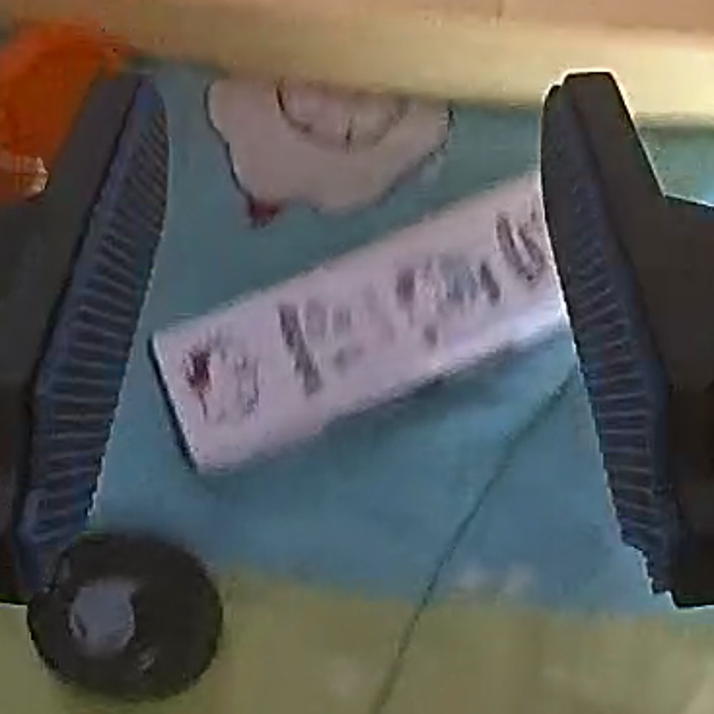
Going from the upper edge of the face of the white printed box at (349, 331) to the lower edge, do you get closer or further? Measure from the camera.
Closer.
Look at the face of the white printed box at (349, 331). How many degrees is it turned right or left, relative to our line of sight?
12 deg left.
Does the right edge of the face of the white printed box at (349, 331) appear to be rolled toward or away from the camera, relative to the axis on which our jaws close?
Toward the camera.
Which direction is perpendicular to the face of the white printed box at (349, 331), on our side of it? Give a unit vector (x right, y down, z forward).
[-0.20, -0.23, -0.95]
